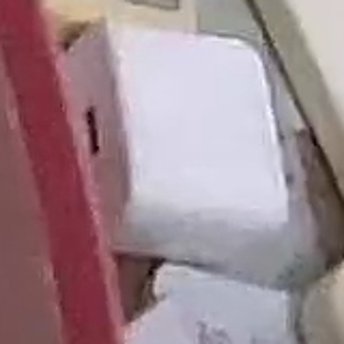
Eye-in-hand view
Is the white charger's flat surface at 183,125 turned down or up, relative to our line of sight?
Up
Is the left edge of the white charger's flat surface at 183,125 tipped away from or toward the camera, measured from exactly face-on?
Toward
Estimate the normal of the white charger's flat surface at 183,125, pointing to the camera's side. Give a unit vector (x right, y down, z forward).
(0.61, -0.37, -0.70)
